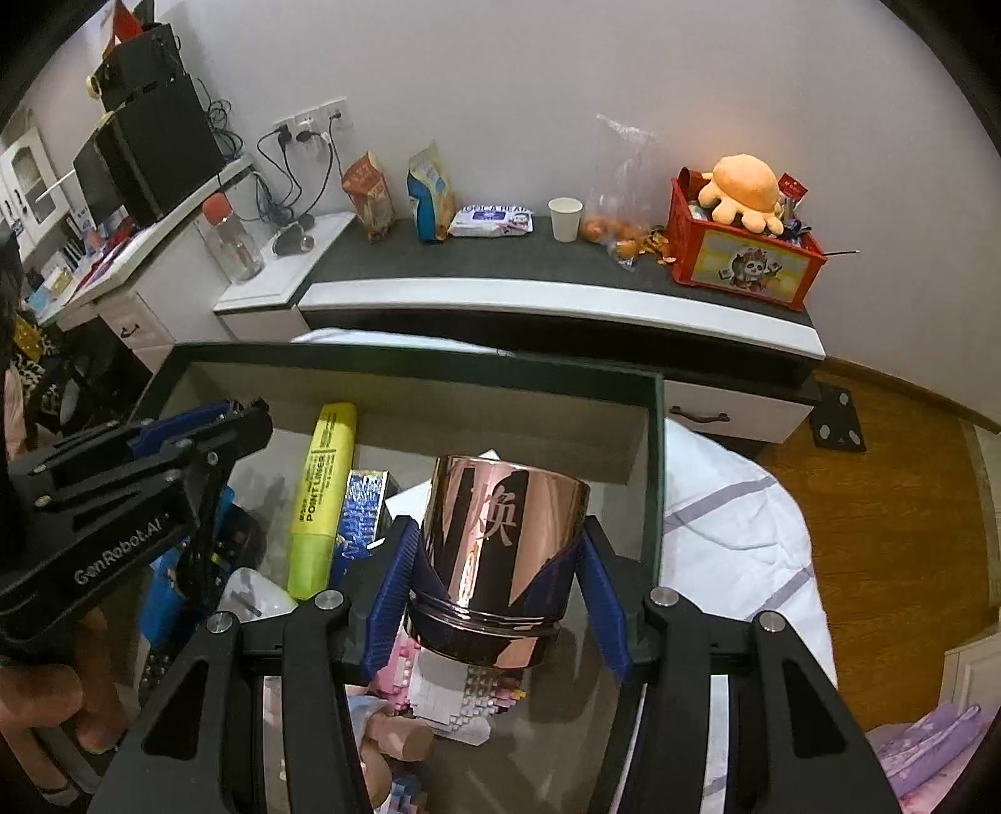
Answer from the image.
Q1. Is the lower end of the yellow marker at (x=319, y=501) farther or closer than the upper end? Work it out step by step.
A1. Ends: lower (x=303, y=601); upper (x=343, y=401)
Axis, upper to lower (right, down, forward): (0.02, 0.79, -0.61)
Result: Closer

